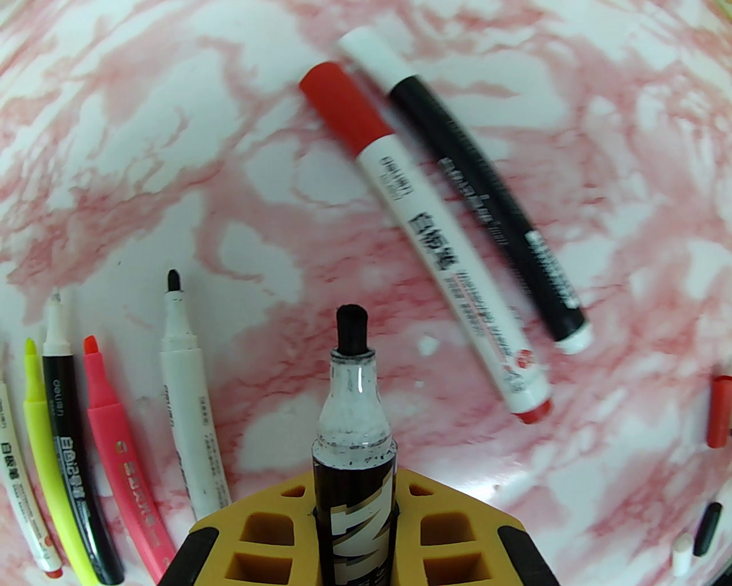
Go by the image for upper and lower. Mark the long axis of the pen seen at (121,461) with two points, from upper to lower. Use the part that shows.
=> (90,336) and (171,578)
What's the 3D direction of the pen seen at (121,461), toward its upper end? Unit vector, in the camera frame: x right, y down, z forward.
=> [-0.24, -0.97, 0.10]
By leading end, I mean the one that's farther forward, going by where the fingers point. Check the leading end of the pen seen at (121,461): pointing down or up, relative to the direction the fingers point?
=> up
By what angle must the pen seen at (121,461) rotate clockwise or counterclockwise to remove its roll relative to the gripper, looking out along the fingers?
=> turn it 16° clockwise
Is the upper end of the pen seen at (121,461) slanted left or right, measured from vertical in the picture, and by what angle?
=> 18° left
